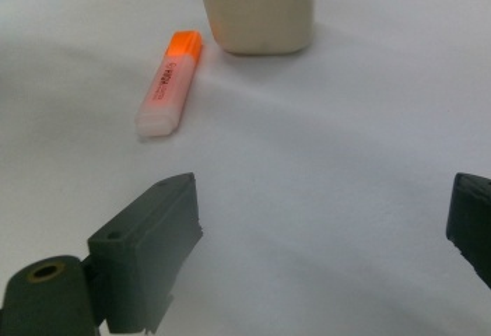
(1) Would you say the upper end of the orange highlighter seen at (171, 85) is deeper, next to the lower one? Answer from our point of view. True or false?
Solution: true
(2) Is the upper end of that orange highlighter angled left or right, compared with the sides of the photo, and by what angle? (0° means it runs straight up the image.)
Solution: 21° right
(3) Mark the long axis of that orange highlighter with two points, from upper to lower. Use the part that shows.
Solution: (192, 29) and (150, 139)
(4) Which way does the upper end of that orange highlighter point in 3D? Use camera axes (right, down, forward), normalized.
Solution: (0.06, -0.76, 0.65)
